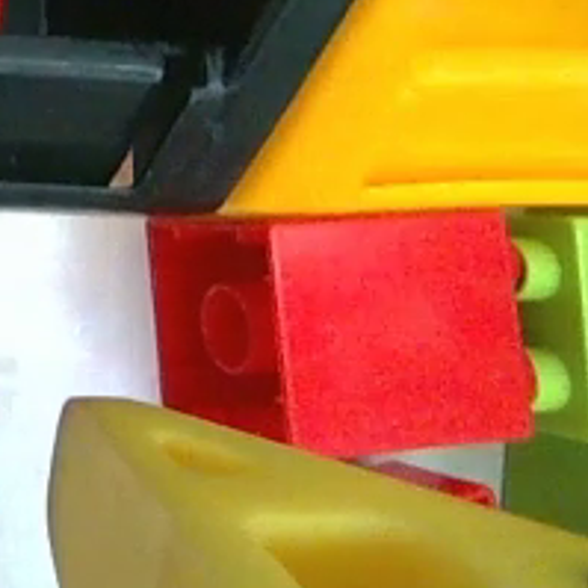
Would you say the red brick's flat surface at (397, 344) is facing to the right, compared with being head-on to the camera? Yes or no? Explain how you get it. Normal (right, down, forward): (0.58, 0.05, -0.81)
Result: yes
